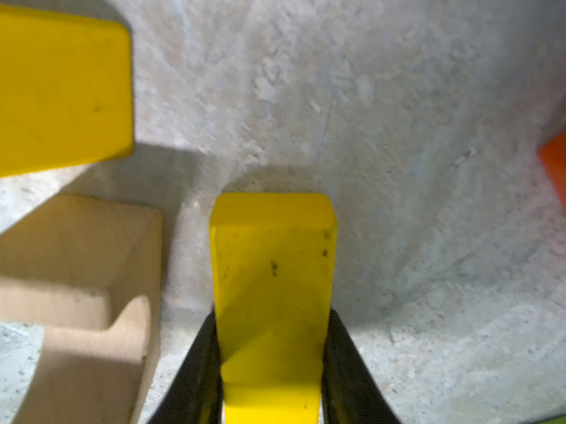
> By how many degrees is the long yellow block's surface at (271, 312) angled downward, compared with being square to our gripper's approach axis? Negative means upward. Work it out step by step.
Normal (right, down, forward): (0.07, 0.48, -0.88)
Fingers: (-0.05, -0.58, 0.81)
Result: -7
